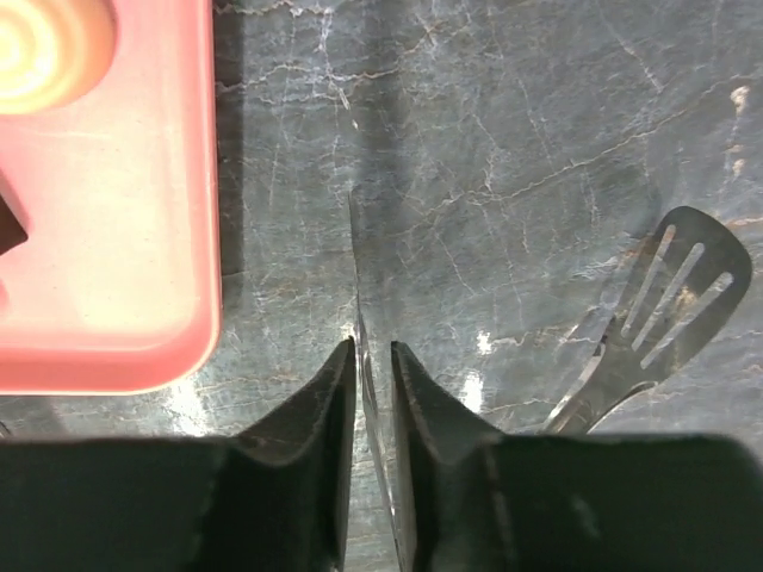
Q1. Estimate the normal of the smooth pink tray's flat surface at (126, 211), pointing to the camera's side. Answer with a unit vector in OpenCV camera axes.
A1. [0.14, 0.58, -0.80]

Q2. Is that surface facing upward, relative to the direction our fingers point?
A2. Yes.

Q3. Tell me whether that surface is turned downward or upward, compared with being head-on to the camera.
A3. Down.

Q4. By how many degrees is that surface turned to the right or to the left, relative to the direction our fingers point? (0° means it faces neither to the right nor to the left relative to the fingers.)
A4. 8 deg right.

